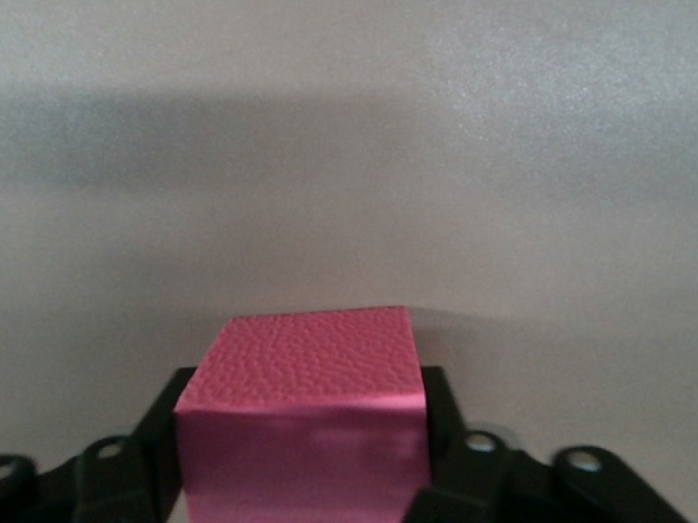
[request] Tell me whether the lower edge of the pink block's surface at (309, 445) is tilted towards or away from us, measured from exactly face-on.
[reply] away
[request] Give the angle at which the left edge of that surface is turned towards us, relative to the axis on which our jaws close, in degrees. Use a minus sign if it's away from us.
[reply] -1
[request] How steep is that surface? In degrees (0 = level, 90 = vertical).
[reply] 2°
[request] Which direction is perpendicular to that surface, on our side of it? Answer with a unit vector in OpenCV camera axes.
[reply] [-0.01, 0.24, -0.97]
